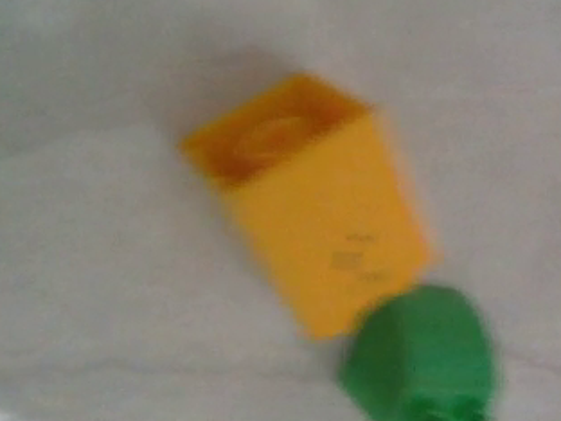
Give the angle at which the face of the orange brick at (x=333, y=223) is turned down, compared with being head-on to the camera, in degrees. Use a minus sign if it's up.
23
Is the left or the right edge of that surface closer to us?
left
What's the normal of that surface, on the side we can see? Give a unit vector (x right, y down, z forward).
x=0.37, y=0.34, z=-0.86
